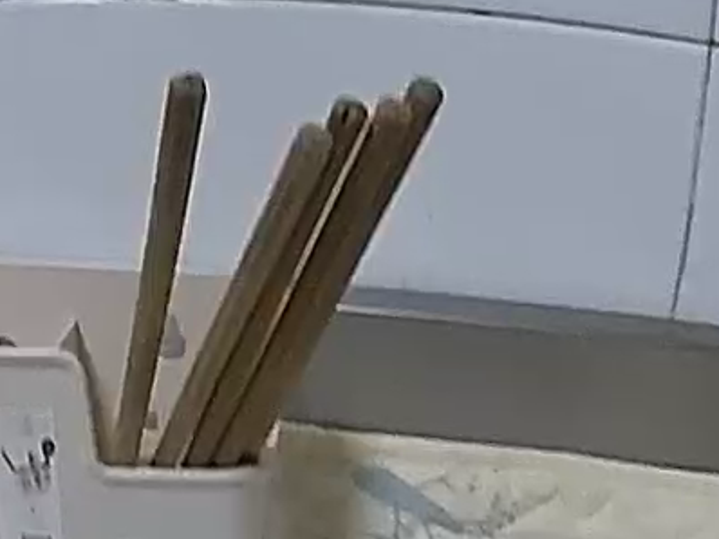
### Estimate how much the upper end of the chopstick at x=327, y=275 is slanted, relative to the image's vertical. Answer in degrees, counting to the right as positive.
26

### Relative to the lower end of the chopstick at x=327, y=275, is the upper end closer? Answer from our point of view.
yep

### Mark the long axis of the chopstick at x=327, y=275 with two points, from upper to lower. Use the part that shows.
x=424, y=76 and x=227, y=475

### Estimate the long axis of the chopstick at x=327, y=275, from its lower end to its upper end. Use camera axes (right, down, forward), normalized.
[0.34, -0.65, -0.68]

